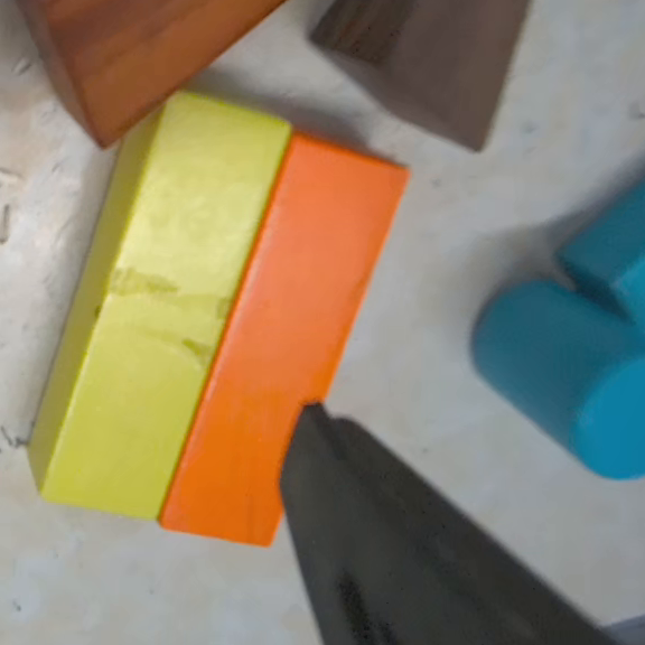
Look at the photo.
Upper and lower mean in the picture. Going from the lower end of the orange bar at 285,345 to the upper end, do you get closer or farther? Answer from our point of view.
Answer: closer
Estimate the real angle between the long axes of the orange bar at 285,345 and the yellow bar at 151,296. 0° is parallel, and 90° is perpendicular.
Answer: 4 degrees
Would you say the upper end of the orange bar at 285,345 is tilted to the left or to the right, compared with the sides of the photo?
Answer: right
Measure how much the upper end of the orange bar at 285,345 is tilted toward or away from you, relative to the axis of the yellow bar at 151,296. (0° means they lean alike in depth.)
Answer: 3 degrees away
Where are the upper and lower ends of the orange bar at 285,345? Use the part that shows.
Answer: 362,151 and 201,554
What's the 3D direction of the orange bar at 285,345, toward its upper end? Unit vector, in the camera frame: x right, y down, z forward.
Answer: [0.41, -0.87, -0.25]
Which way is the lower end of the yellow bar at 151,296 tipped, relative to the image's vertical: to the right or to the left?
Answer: left
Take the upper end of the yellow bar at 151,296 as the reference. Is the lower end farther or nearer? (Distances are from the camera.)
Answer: farther
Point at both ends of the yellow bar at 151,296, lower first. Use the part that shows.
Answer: 81,521 and 214,94
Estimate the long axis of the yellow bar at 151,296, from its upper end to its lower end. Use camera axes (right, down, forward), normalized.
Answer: [-0.37, 0.88, 0.31]
